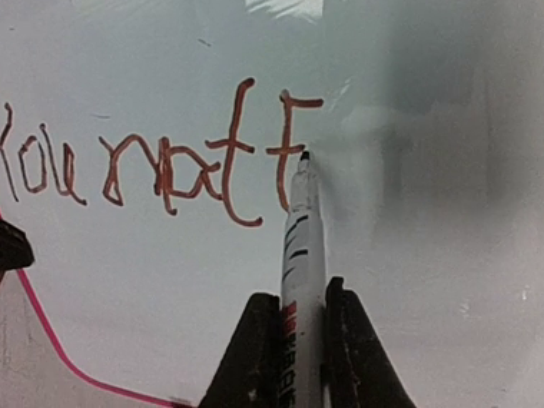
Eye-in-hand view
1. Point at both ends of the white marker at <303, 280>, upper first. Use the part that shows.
<304, 152> and <302, 407>
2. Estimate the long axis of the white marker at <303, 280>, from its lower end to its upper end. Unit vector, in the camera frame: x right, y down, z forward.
x=0.06, y=-0.44, z=0.90
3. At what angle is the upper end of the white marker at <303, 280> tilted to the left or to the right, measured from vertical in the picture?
0 deg
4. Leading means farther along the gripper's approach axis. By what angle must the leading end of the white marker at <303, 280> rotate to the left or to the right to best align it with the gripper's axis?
turn it to the left by 1 deg
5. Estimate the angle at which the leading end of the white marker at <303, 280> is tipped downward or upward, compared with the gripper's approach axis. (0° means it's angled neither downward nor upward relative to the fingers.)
downward by 16 deg
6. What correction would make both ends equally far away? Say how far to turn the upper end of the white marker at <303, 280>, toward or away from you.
turn it toward me by 61 deg
